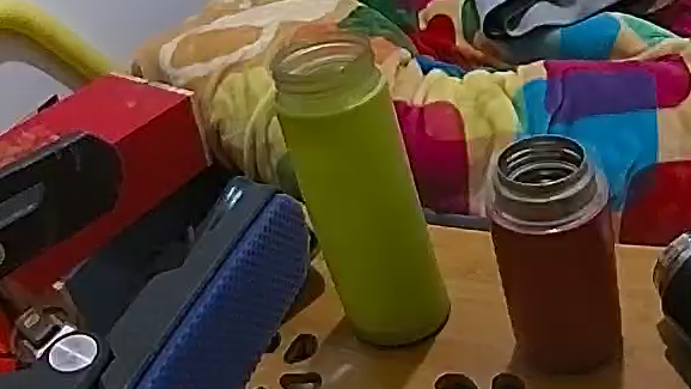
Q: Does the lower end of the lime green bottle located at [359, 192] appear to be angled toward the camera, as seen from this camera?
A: No
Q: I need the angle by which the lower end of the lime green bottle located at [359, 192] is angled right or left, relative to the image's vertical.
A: Right by 17°
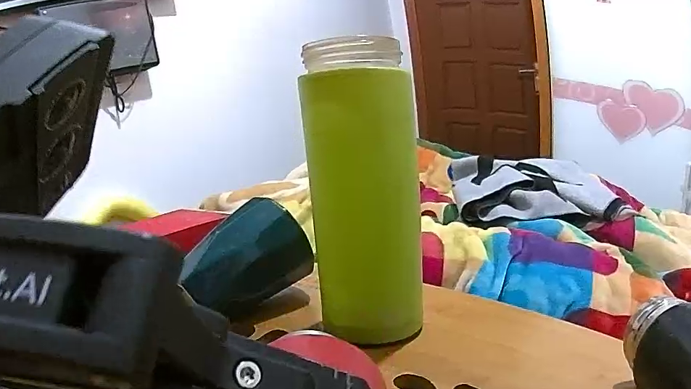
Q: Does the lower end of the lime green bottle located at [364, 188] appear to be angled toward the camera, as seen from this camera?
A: No
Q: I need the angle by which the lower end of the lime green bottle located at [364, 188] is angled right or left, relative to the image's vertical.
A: Right by 4°
